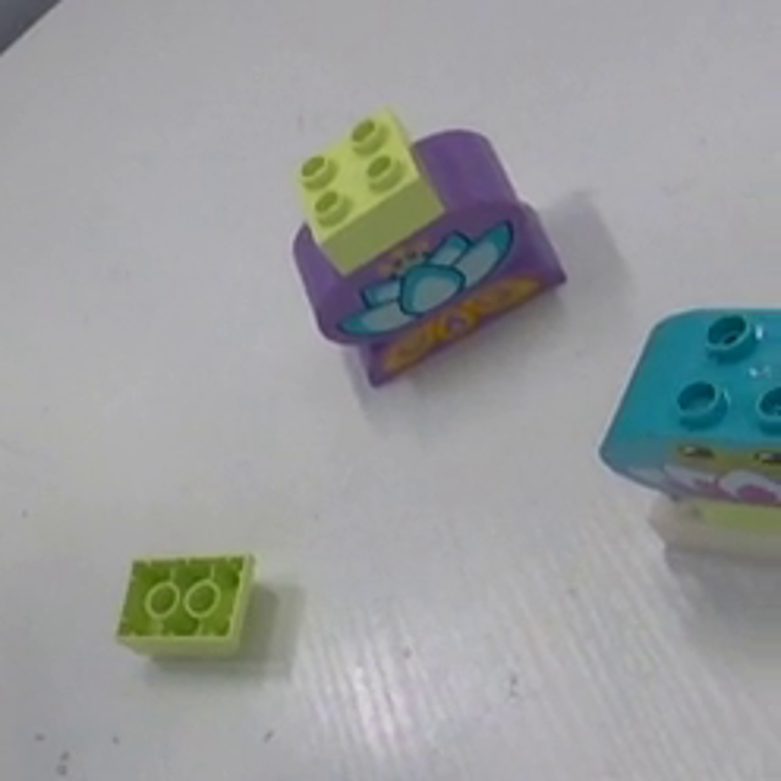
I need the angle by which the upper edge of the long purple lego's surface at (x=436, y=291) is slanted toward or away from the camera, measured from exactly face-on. toward by 48 deg
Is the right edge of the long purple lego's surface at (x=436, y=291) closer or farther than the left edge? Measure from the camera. farther
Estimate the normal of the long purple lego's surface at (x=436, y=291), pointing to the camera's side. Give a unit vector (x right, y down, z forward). (0.29, 0.75, -0.59)
